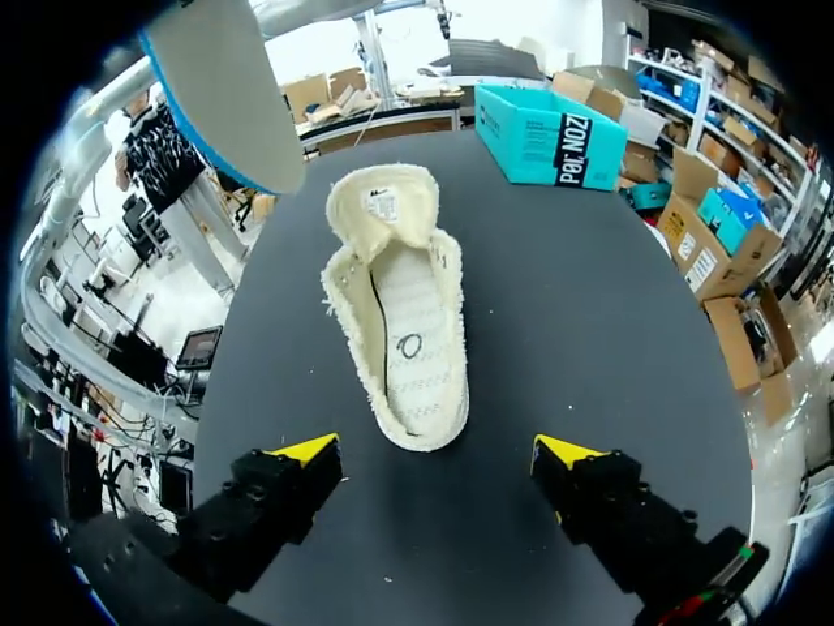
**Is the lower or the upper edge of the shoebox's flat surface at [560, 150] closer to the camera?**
the upper edge

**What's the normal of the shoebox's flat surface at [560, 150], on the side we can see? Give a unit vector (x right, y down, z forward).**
x=0.02, y=0.82, z=-0.58

